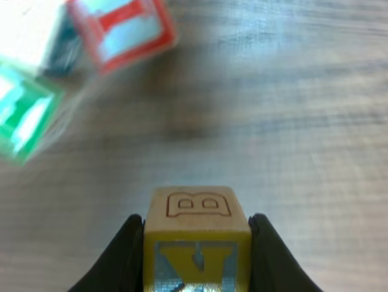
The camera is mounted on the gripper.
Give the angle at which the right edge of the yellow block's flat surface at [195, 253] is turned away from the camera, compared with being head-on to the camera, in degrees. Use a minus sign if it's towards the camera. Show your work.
Normal (right, down, forward): (0.04, 0.04, -1.00)
Result: 3

